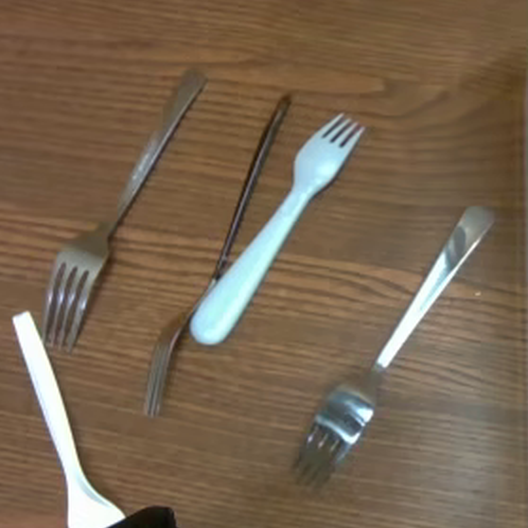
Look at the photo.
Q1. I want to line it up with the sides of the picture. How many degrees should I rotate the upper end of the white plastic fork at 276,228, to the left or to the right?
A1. Turn it to the left by 34°.

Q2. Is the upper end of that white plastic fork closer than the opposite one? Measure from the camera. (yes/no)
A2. No.

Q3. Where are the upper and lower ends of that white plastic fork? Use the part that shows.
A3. 351,118 and 200,342

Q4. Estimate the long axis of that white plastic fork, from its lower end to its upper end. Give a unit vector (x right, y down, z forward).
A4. (0.54, -0.83, 0.12)

